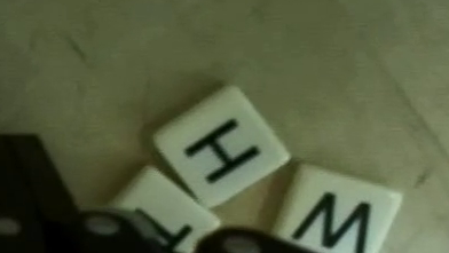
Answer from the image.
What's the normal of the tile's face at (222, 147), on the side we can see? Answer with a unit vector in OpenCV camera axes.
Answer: (0.22, 0.29, -0.93)
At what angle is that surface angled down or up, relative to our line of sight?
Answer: 19° down
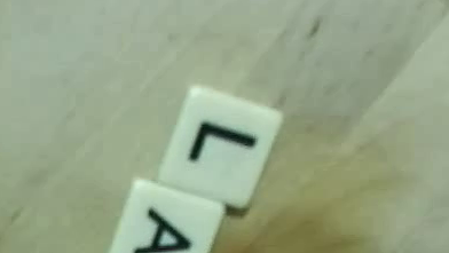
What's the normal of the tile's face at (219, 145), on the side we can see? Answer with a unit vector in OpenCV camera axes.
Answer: (0.27, -0.05, -0.96)
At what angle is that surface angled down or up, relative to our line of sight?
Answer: 2° up
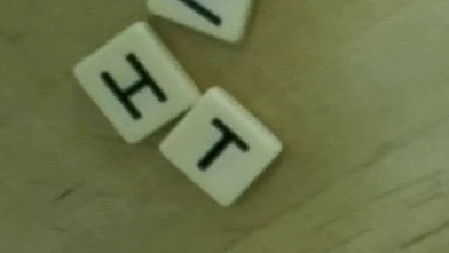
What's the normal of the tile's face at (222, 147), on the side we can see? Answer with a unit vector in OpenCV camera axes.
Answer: (-0.35, 0.29, -0.89)
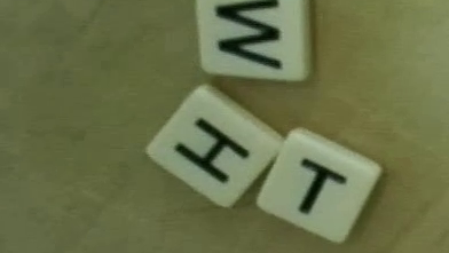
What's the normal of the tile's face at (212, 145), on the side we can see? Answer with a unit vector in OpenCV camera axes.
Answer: (-0.42, 0.33, -0.85)
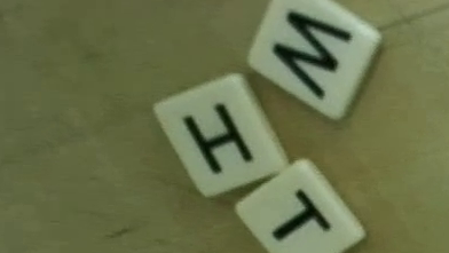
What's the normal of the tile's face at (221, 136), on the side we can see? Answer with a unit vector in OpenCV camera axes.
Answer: (-0.45, 0.14, -0.88)
